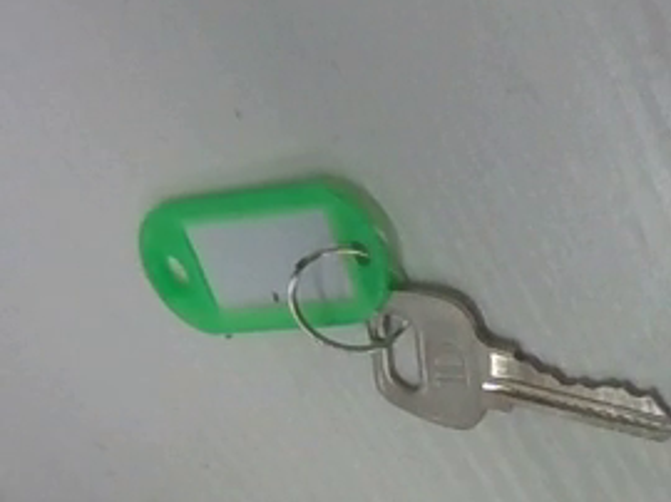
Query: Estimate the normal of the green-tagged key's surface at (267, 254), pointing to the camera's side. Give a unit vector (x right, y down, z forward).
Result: x=-0.62, y=0.33, z=-0.72
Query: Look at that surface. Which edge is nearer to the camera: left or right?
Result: The right edge.
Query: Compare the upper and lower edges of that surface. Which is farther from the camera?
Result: The lower edge.
